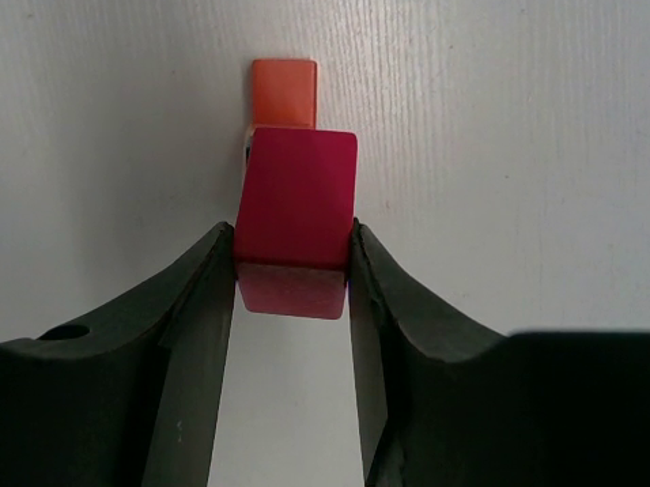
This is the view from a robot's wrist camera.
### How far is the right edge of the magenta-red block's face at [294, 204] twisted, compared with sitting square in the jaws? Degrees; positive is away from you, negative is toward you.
2

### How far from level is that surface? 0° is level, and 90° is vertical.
42°.

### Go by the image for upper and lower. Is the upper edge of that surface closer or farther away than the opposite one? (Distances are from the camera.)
Farther away.

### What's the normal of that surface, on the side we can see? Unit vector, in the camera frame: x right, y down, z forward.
[0.05, -0.35, -0.93]

